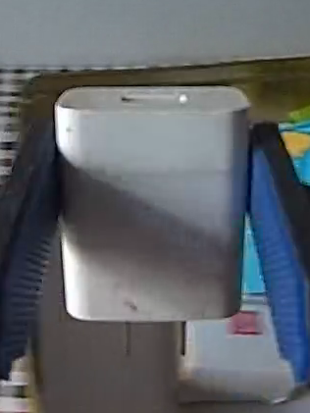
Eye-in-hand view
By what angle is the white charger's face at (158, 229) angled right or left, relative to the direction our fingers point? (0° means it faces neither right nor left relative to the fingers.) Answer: left by 4°
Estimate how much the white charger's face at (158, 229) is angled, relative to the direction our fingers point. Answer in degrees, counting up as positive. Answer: 0
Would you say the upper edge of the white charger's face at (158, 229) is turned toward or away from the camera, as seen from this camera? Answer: toward
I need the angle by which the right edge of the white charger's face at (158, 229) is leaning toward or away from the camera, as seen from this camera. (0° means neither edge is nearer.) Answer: toward by 4°
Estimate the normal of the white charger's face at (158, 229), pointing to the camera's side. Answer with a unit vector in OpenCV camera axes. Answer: [-0.06, 0.60, -0.80]
